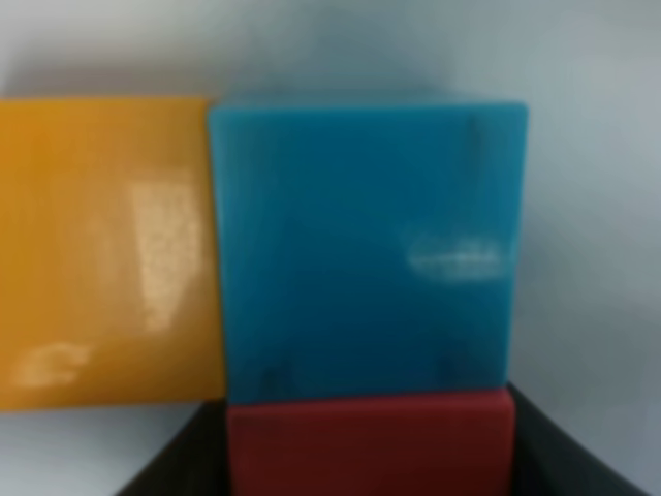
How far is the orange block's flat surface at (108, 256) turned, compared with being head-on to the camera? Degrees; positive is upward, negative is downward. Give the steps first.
Normal (right, down, forward): [0.10, 0.20, -0.98]
Result: -12
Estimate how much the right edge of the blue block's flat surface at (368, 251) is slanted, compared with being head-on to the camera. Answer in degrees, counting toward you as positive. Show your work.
Normal (right, down, forward): [0.08, 0.24, -0.97]
Result: -8
